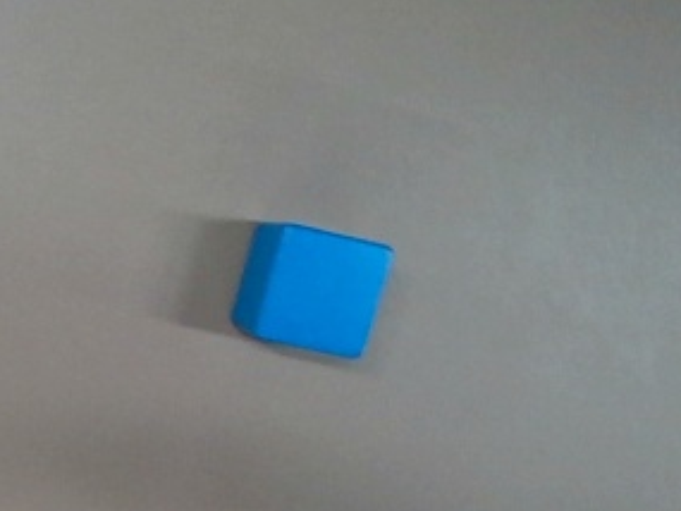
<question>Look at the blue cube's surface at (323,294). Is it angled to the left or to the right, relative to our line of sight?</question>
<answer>right</answer>
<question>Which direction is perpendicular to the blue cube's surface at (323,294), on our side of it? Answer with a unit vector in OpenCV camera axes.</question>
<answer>(0.31, 0.05, -0.95)</answer>
